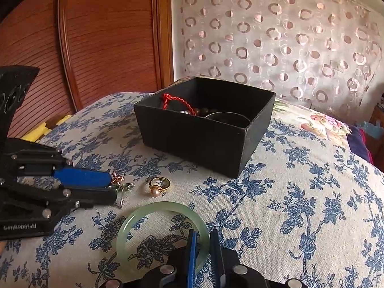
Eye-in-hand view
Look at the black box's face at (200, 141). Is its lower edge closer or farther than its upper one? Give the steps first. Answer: Normal (right, down, forward): (-0.55, 0.51, -0.67)
Result: Farther.
